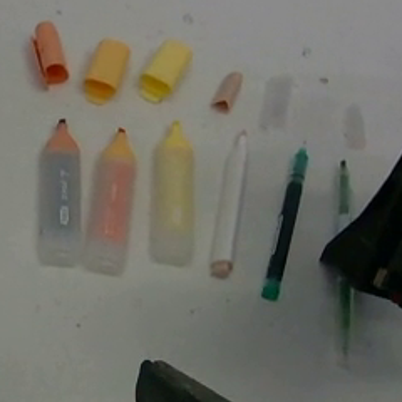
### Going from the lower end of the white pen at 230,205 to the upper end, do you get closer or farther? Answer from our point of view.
farther

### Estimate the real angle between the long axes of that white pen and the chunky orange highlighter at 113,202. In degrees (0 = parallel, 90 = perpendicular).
9°

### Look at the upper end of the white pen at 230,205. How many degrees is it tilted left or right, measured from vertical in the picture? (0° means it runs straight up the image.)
9° right

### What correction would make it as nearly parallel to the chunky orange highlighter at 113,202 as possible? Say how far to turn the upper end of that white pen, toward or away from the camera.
turn it 7° toward the camera

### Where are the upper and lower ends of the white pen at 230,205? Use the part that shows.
241,131 and 218,277

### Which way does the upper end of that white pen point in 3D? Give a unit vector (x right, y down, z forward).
(0.13, -0.81, 0.57)

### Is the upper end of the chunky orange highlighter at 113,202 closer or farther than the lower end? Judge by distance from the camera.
farther

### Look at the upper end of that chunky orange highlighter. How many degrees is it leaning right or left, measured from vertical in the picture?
6° right

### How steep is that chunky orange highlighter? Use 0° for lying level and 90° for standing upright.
3°

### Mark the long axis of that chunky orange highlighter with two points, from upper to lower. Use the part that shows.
120,129 and 105,273

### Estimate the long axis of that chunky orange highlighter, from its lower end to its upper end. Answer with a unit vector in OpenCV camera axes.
(0.03, -0.88, 0.47)

